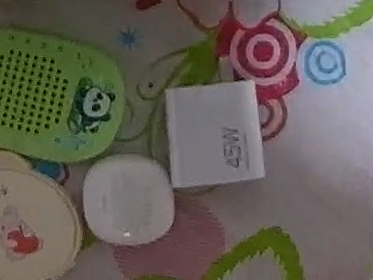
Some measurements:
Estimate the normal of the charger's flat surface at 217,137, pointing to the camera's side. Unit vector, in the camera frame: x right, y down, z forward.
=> (0.00, 0.03, -1.00)
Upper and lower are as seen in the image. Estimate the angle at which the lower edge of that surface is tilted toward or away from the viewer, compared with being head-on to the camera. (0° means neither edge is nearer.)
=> 2 degrees away.
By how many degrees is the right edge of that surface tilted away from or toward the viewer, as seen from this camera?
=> 3 degrees away.
